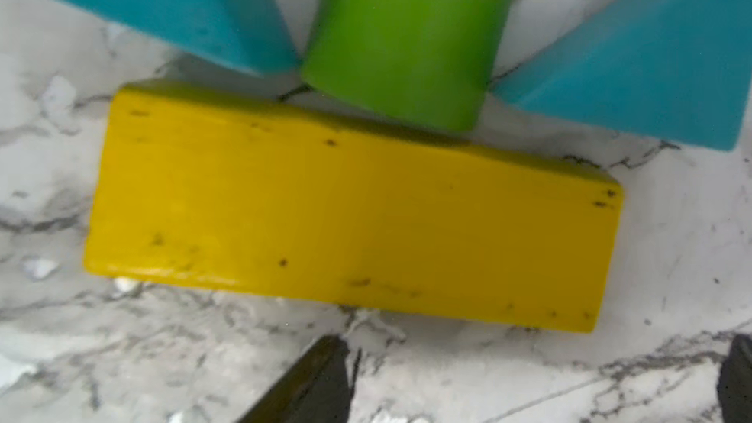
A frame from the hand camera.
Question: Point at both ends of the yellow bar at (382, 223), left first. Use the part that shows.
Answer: (84, 178) and (616, 259)

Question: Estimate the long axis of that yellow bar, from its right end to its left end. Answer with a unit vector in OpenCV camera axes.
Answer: (-0.98, -0.18, 0.01)

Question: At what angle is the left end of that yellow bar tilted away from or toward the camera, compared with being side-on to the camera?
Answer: 0°

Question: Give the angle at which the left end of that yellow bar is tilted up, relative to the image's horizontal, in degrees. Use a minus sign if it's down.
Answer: 9

